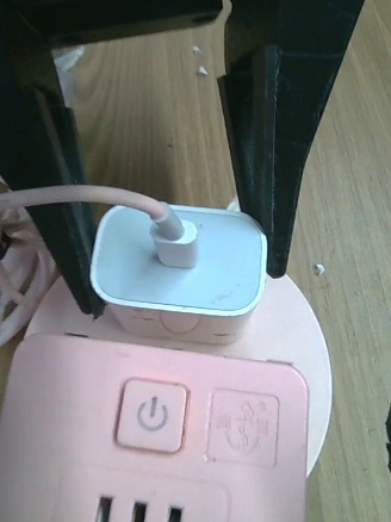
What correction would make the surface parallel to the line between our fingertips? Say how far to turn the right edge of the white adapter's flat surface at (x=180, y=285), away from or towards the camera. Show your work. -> Normal (right, down, forward): x=0.02, y=-0.30, z=-0.95
Line between the fingertips: x=1.00, y=-0.02, z=0.03
Result: 0 deg
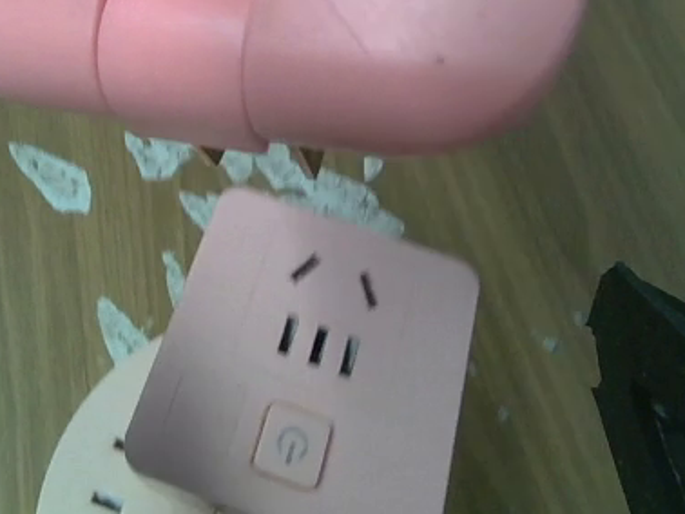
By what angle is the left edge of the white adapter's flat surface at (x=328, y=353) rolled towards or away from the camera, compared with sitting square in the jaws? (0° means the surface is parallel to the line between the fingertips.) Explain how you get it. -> Normal (right, down, forward): x=0.19, y=-0.32, z=-0.93
Line between the fingertips: x=1.00, y=-0.02, z=0.09
Result: 7 deg towards the camera
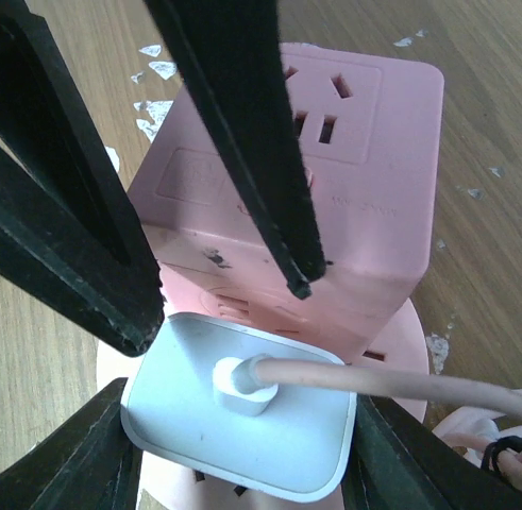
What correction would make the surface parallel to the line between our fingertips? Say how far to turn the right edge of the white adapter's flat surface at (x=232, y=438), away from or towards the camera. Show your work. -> Normal (right, down, forward): x=0.03, y=-0.49, z=-0.87
Line between the fingertips: x=1.00, y=-0.01, z=0.05
Result: Turn it 1 deg away from the camera
